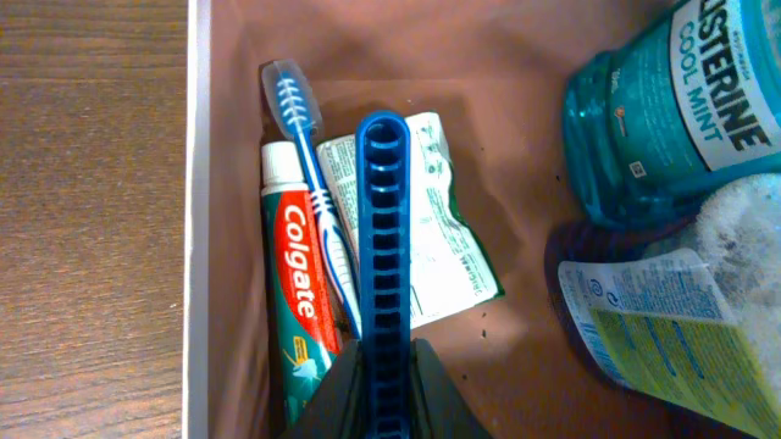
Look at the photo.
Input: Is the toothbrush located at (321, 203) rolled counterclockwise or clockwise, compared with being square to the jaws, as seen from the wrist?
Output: counterclockwise
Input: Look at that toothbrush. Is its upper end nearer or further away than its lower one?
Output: further away
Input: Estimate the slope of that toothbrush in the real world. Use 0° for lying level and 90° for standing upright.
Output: 2°
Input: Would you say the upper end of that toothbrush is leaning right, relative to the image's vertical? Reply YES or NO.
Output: NO
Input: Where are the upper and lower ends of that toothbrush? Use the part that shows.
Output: (280, 60) and (360, 337)
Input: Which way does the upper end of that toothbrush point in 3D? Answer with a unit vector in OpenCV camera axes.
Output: (-0.29, -0.95, 0.09)
